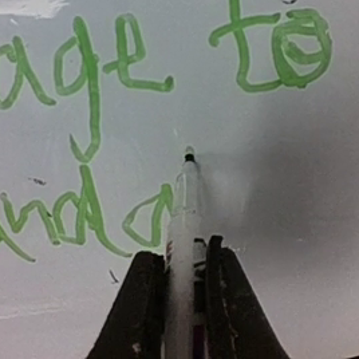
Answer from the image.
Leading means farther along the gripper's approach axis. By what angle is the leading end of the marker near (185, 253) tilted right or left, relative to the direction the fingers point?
1 degree right
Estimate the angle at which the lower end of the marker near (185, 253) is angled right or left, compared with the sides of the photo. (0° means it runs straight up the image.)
1 degree left
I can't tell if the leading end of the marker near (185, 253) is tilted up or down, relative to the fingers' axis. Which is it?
down
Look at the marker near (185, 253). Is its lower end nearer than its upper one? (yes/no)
yes
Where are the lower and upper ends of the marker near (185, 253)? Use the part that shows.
(182, 358) and (187, 147)
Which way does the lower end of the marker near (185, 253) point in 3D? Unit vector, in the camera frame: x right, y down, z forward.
[-0.02, 0.41, -0.91]
